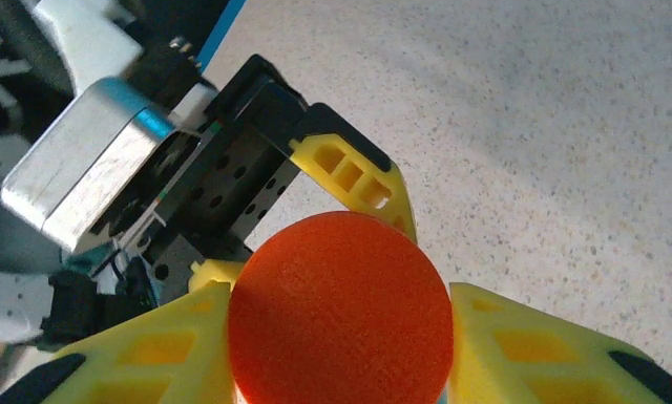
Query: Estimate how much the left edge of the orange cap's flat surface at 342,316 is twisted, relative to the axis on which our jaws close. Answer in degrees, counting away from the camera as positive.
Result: 0
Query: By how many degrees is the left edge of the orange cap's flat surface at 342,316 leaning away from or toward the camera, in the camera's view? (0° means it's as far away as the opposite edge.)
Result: 0°
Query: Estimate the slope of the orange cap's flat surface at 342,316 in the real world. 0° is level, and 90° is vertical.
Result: 40°
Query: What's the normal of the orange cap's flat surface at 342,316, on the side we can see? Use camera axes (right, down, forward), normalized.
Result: x=-0.01, y=-0.16, z=-0.99
